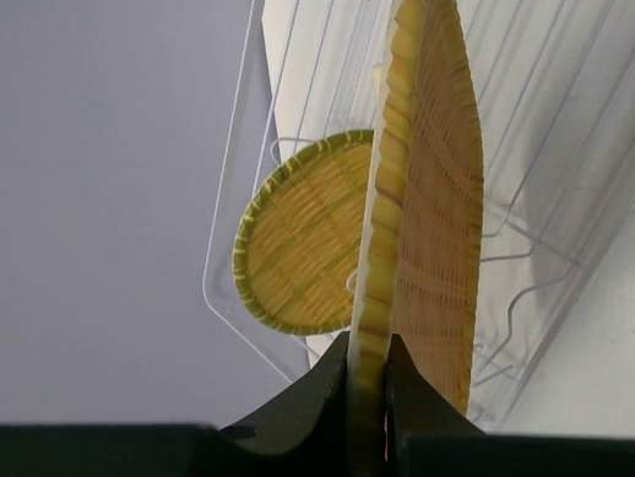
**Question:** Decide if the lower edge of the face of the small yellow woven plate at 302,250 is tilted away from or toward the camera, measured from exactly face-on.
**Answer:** away

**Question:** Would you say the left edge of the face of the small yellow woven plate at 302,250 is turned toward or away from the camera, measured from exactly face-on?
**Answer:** toward

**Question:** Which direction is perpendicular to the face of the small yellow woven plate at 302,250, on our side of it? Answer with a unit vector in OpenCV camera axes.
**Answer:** [0.45, 0.49, -0.75]

